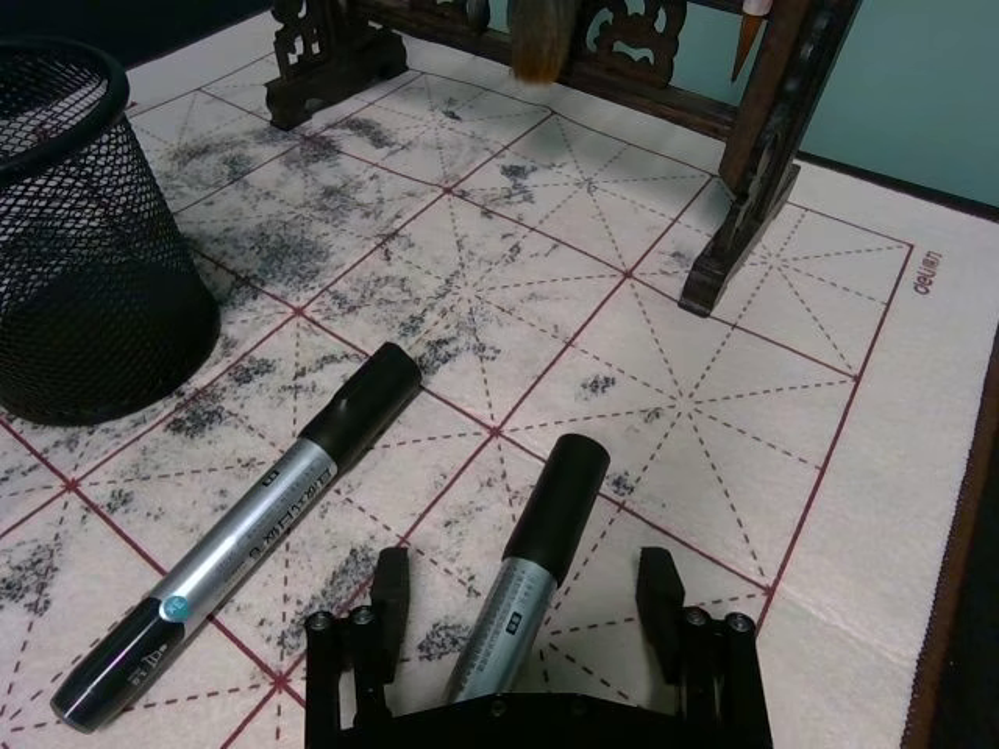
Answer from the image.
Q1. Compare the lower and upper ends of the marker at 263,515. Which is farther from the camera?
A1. upper

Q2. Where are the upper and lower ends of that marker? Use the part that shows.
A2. 410,357 and 68,725

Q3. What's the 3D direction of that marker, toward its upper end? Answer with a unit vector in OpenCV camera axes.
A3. (0.53, -0.67, 0.52)

